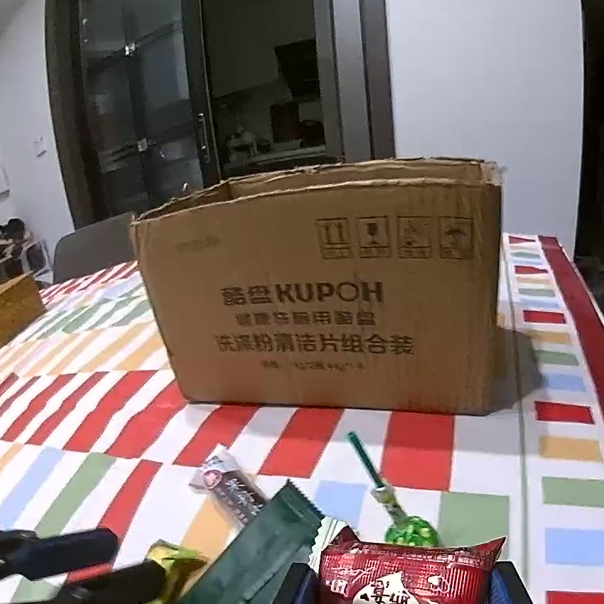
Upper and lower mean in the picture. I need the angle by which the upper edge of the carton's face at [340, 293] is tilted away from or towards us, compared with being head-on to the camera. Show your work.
Normal (right, down, forward): [-0.34, 0.43, -0.84]
Result: towards us by 25 degrees
